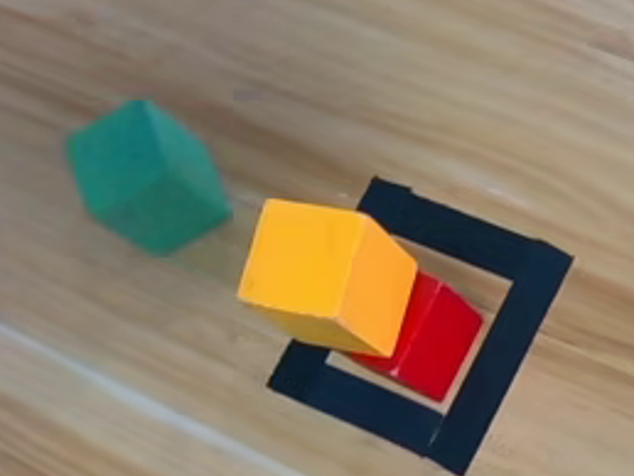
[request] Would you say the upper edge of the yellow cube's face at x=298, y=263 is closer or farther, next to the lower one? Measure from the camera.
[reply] farther
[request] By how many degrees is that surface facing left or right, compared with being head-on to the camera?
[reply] left by 35°
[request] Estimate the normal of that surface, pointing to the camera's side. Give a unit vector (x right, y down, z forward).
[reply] (-0.51, -0.39, -0.76)
